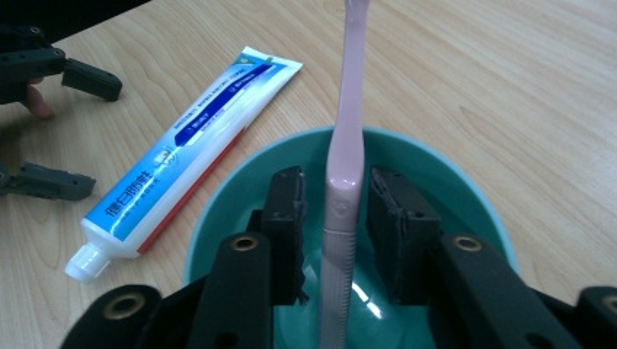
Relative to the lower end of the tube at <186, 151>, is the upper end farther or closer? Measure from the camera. farther
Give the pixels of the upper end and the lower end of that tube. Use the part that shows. <281, 44> and <75, 278>
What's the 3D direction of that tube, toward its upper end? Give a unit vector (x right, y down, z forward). (0.44, -0.75, 0.49)
